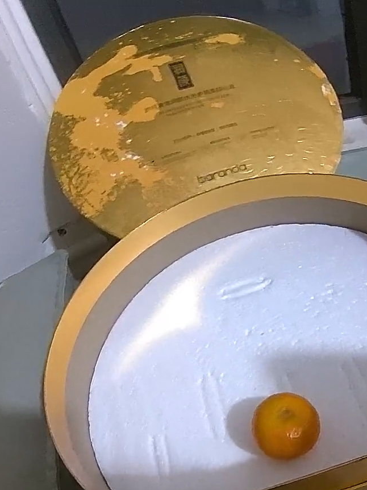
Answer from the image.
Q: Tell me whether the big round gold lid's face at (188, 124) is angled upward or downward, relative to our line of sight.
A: Up.
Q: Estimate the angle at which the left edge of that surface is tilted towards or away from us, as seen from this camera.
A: 0°.
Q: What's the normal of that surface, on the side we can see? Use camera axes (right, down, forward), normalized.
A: (-0.02, -0.23, -0.97)
